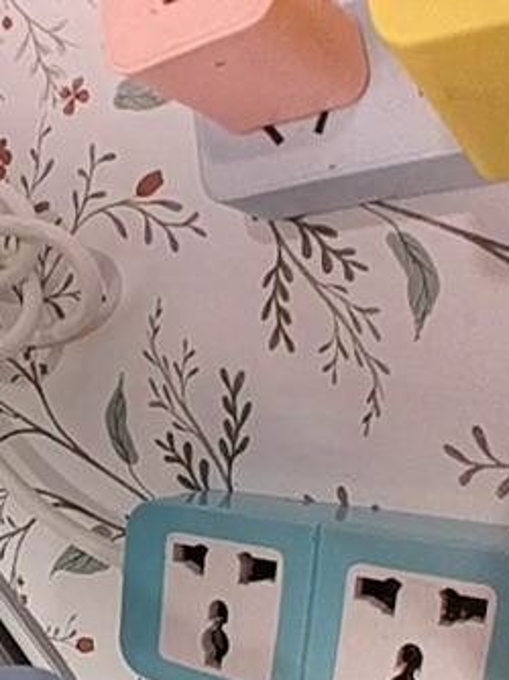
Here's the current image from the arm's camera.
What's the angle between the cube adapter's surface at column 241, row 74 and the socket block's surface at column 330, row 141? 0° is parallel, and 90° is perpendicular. 89 deg
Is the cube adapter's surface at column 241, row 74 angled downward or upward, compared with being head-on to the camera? Down
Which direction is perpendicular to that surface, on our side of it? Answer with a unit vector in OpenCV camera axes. x=0.03, y=0.99, z=-0.13
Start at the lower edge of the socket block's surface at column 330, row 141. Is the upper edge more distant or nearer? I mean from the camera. More distant
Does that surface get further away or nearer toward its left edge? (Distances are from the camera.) Further away
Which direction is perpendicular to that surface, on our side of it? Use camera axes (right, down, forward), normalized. x=-0.50, y=-0.07, z=-0.86
